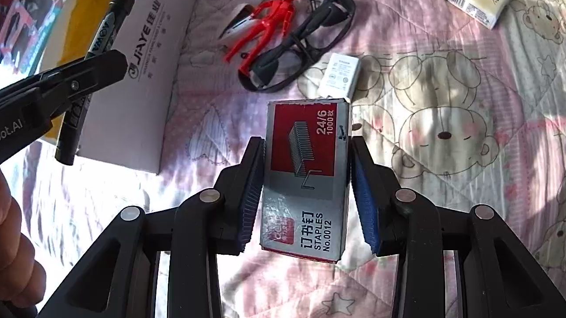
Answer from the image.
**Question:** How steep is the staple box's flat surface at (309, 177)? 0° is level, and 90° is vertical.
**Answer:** 10 deg

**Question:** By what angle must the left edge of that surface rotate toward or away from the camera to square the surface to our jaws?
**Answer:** turn it toward the camera by 21 deg

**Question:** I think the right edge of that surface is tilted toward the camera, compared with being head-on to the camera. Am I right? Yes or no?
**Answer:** yes

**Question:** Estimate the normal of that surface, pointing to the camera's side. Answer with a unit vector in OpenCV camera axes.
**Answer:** (-0.42, 0.01, -0.91)

